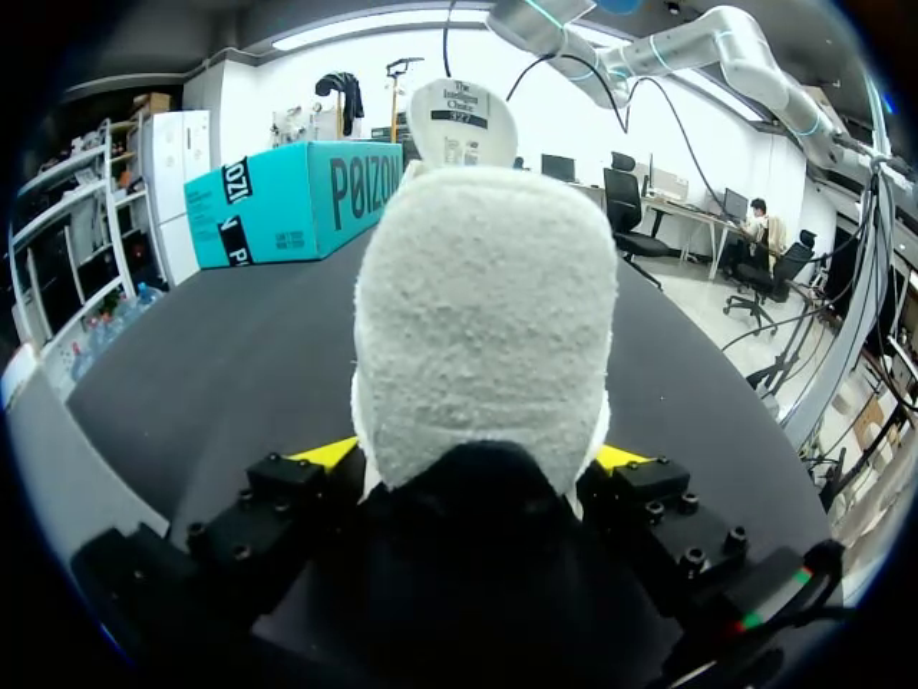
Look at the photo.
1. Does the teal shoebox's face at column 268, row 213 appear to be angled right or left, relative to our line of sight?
Left.
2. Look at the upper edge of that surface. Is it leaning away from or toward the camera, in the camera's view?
Toward.
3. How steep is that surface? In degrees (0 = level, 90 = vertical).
89 degrees.
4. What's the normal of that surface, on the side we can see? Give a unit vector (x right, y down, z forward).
[-0.08, 0.59, -0.81]
